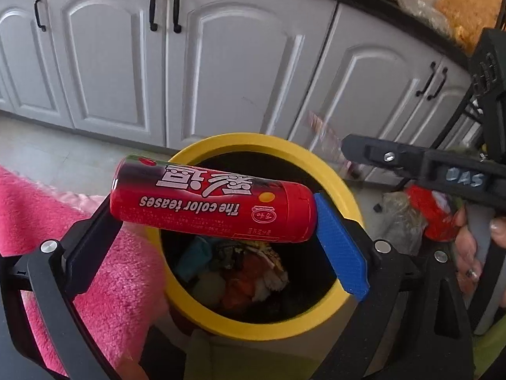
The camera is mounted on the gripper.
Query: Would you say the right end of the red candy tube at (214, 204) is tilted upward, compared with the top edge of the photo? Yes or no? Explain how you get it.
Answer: Ends: right (316, 216); left (112, 183)
Result: no
